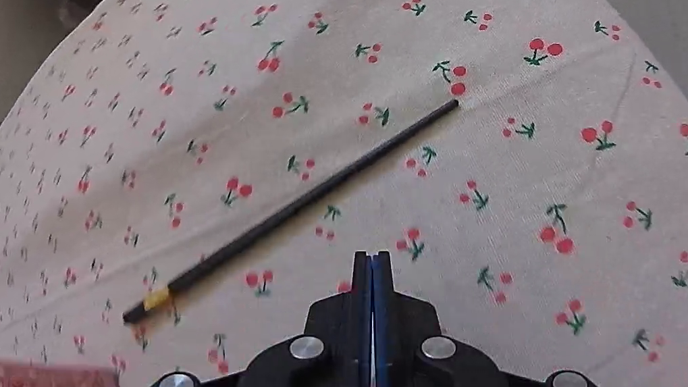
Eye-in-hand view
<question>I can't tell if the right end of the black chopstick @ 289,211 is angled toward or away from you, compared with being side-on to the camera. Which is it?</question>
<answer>Toward</answer>
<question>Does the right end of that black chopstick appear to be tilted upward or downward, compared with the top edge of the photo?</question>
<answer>Up</answer>
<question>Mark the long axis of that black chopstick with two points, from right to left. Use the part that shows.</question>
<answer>457,100 and 124,322</answer>
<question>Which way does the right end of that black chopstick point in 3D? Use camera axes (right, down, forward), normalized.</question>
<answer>(0.82, -0.54, -0.18)</answer>
